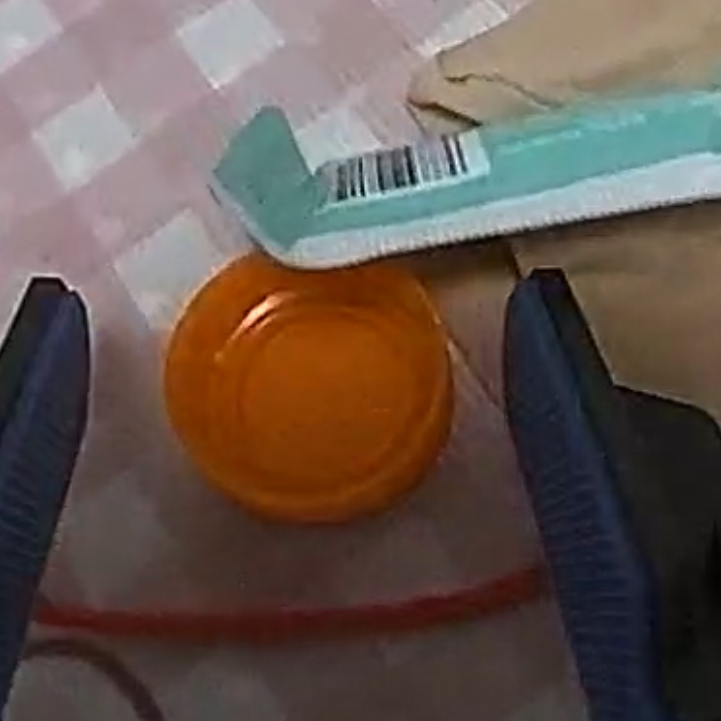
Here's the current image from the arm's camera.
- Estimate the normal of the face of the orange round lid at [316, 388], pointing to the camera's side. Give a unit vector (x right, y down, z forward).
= x=-0.10, y=-0.17, z=-0.98
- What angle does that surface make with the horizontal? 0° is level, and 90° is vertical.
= 10 degrees
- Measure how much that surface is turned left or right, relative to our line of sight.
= 8 degrees left
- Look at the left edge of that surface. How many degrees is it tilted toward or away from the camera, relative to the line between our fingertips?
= 9 degrees away
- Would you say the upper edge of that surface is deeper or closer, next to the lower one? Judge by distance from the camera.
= deeper
